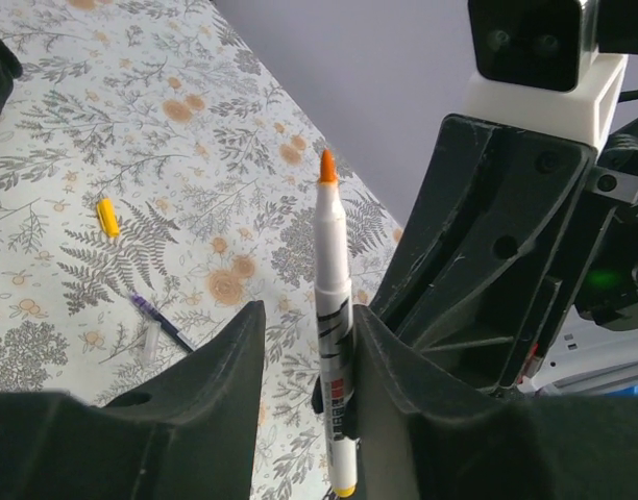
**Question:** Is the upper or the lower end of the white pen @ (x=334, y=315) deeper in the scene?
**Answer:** The lower end

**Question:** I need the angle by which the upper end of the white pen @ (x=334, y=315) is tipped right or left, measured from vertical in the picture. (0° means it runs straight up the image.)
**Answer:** Left by 2°

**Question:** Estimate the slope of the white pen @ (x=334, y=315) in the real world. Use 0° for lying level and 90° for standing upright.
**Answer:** 46°

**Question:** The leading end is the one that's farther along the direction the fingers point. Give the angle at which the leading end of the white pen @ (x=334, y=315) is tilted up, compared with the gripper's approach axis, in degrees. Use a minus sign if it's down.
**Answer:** 71

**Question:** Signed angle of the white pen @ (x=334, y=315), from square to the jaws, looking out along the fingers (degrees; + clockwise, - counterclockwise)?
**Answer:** -3

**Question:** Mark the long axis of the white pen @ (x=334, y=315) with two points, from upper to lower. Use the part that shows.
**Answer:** (x=328, y=150) and (x=340, y=497)

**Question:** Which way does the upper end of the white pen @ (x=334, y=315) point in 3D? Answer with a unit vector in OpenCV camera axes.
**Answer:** (-0.05, -0.86, -0.50)

